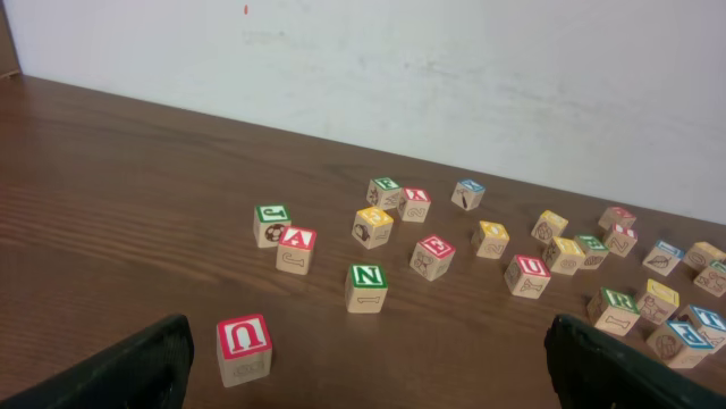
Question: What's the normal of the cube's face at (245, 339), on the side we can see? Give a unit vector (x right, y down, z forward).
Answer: [0.22, -0.83, -0.52]

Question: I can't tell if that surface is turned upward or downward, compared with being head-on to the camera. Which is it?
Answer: upward

